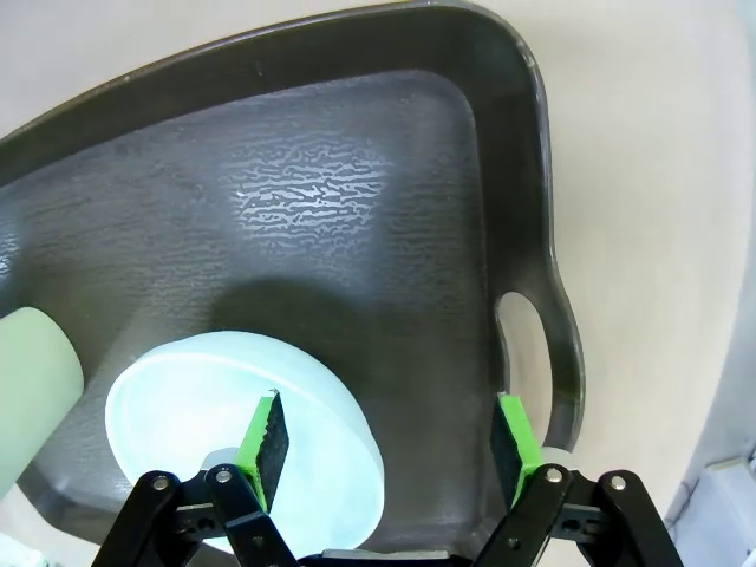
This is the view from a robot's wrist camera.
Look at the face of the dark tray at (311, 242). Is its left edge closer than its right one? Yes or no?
no
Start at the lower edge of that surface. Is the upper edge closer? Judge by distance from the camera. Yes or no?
yes
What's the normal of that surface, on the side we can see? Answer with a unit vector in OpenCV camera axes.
[-0.08, 0.37, -0.93]
